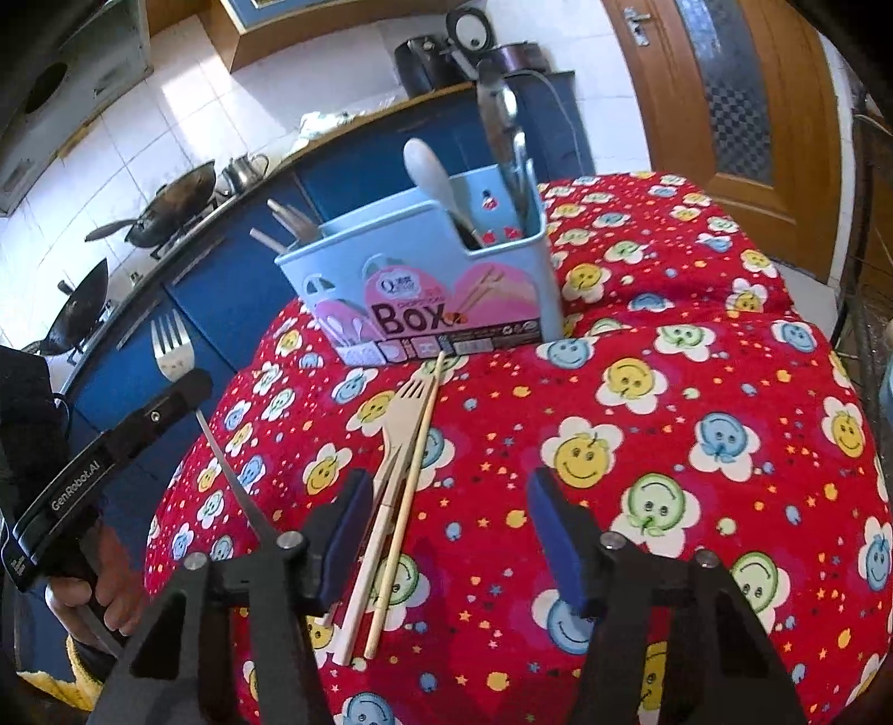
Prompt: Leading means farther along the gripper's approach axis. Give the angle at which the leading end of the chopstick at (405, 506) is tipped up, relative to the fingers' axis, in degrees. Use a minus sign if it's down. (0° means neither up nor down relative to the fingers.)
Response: 36

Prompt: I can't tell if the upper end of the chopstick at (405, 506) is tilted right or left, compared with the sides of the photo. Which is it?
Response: Right

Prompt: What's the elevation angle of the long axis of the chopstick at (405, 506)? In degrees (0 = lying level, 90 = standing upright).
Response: 1°

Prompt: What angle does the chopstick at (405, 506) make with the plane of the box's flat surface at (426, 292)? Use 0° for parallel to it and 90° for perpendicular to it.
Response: 87°

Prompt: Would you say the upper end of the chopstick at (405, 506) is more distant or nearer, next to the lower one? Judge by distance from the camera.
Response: More distant

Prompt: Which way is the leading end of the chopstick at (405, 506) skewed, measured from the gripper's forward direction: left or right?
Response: Right

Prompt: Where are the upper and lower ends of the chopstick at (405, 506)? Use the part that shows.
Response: (443, 352) and (369, 658)

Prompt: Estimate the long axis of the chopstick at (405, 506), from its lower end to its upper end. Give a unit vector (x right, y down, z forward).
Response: [0.17, -0.72, 0.67]

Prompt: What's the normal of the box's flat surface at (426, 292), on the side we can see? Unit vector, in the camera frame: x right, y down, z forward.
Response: [-0.21, 0.69, -0.69]

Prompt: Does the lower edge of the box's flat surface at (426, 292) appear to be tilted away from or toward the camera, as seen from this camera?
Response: Away

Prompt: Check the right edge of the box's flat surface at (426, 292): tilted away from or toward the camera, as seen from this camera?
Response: Toward

